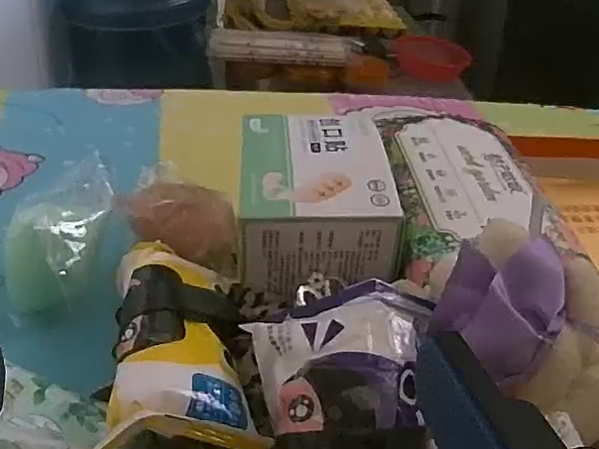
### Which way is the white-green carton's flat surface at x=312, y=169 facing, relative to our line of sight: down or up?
up

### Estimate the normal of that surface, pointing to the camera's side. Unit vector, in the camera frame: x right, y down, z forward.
[0.00, -0.78, -0.62]

